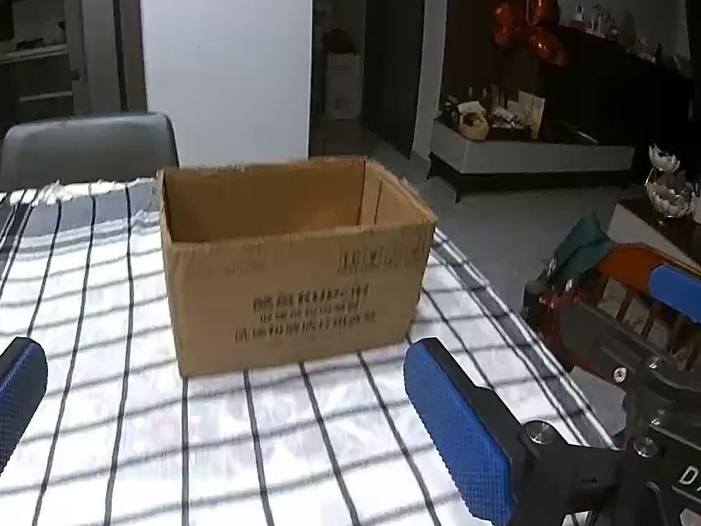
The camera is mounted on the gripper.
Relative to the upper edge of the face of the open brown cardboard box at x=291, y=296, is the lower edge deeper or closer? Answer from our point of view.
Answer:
deeper
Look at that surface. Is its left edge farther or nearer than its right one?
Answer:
nearer
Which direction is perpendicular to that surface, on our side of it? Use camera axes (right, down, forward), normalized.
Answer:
[0.37, 0.58, -0.72]
